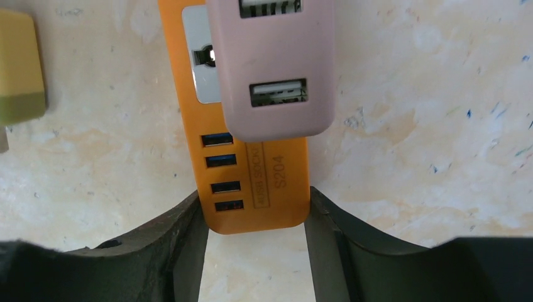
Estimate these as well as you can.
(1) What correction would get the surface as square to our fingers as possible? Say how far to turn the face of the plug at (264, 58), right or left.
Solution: Turn it right by 1°.
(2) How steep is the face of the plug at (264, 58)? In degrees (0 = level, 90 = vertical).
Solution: 4°.
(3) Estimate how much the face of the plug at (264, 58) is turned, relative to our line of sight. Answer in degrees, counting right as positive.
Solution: -1
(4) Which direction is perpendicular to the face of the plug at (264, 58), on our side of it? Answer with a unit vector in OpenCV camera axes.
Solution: x=-0.01, y=0.33, z=-0.94
